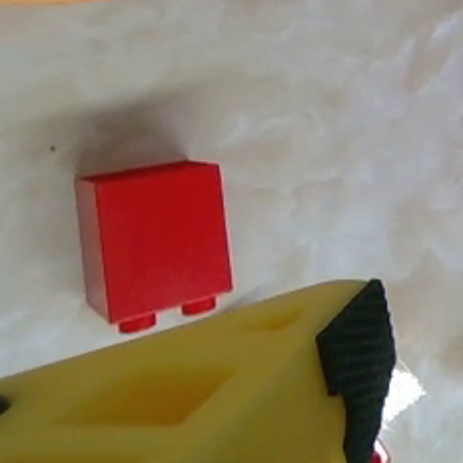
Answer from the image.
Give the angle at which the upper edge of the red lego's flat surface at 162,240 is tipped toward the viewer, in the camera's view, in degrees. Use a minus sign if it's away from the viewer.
7
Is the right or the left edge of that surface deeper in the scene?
Right.
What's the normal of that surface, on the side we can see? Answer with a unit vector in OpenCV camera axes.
x=0.29, y=0.12, z=-0.95
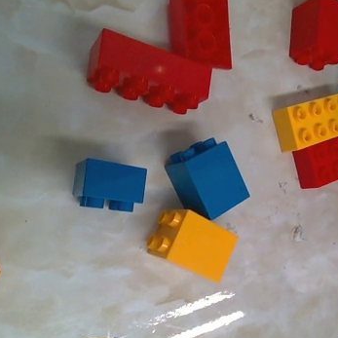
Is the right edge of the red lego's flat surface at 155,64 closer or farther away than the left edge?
Farther away.
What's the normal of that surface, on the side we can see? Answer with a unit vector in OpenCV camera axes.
x=0.36, y=-0.04, z=-0.93
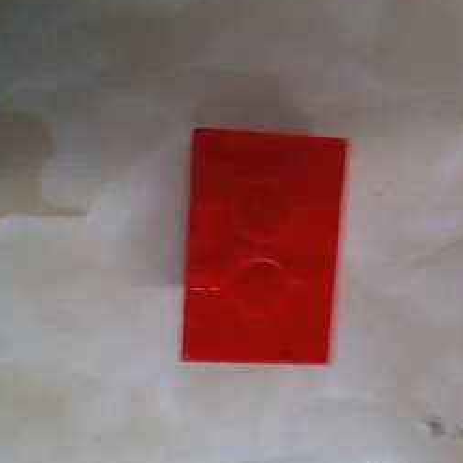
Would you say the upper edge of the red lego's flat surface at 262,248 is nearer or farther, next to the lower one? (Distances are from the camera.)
Nearer.
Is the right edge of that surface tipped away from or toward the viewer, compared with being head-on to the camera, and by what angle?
6 degrees away.
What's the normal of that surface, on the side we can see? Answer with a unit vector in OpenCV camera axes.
x=0.07, y=0.13, z=-0.99
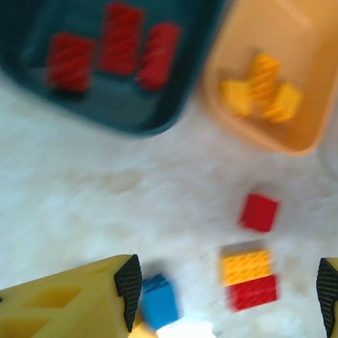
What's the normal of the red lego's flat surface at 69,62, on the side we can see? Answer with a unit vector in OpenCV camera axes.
x=0.38, y=-0.03, z=-0.92
